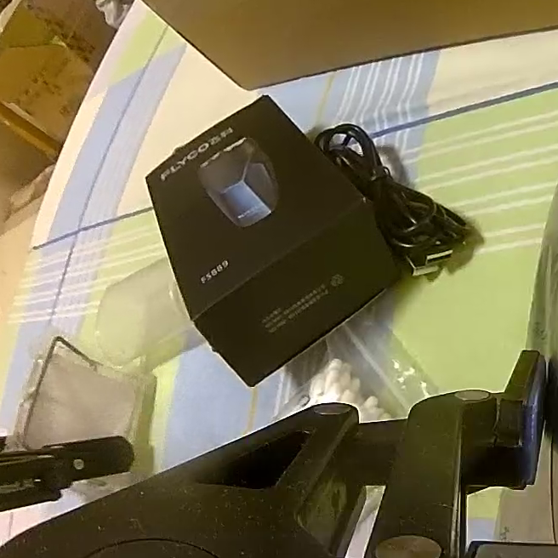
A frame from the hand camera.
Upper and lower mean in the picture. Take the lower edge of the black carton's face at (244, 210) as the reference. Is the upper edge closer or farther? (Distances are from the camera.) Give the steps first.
Normal (right, down, forward): [-0.48, -0.62, -0.62]
Result: Farther

